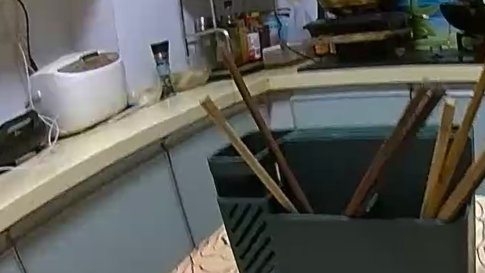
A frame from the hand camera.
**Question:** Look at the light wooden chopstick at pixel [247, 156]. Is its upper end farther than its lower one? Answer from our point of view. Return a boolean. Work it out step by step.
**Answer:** Ends: upper [203, 99]; lower [293, 213]
Axis, lower to upper (right, down, forward): x=-0.59, y=-0.74, z=-0.31
Result: False

